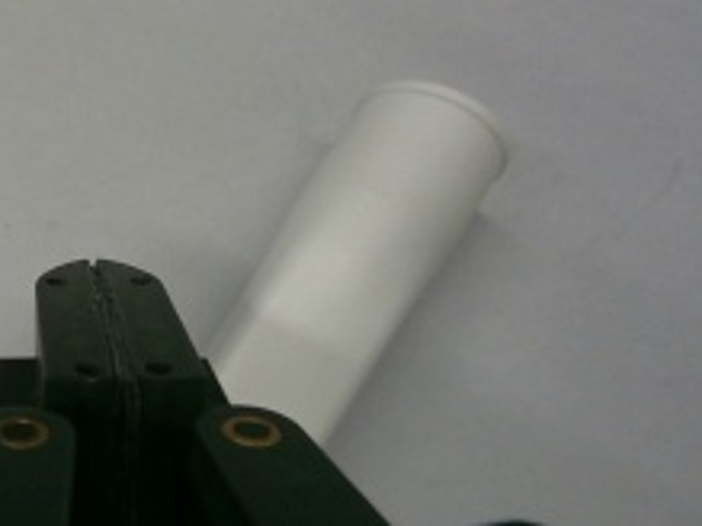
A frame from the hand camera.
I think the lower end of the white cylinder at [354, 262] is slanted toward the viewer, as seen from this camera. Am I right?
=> Yes.
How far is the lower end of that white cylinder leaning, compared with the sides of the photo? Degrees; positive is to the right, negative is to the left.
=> -30
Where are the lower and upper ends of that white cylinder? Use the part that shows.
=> [263, 416] and [454, 90]
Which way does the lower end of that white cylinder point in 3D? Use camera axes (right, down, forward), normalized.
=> (-0.45, 0.84, -0.31)
